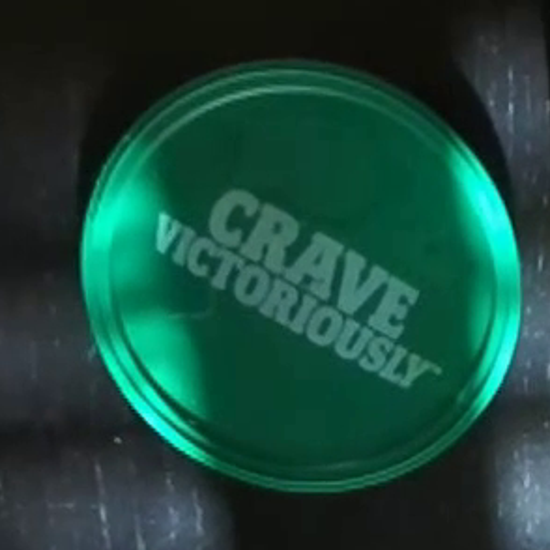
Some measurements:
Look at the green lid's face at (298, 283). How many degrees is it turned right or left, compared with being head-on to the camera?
left by 9 degrees
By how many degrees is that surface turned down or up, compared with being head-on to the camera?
down by 15 degrees
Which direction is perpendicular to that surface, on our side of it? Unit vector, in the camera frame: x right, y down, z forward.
(-0.17, 0.25, -0.95)
